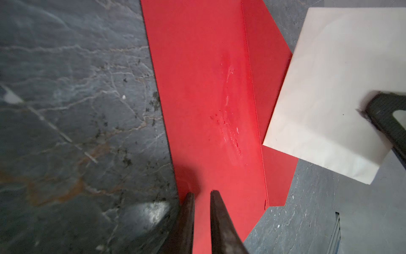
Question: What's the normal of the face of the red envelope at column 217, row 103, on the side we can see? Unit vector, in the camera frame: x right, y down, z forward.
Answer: (0.63, 0.00, -0.77)

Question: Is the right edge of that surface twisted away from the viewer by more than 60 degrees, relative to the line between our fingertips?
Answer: no

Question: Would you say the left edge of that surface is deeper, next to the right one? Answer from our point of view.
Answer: no

